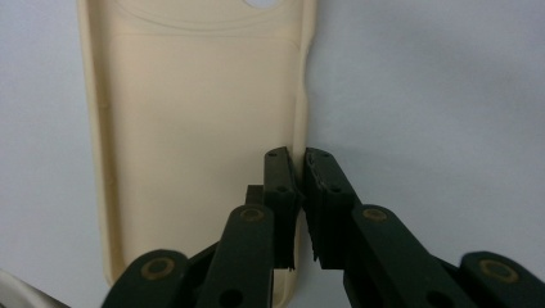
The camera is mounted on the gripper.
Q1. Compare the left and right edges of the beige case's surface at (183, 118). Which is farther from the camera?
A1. the left edge

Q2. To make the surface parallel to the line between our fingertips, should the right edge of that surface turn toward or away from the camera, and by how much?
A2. turn it 4 deg away from the camera

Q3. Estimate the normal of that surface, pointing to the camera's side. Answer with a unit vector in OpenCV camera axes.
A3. (-0.07, 0.22, -0.97)

